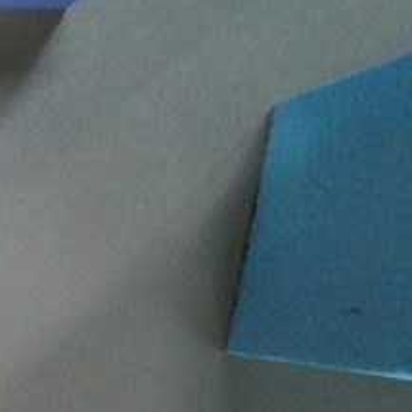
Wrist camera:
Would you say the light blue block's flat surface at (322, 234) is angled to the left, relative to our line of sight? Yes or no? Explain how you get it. Normal (right, down, forward): x=-0.87, y=-0.18, z=-0.45
Result: yes
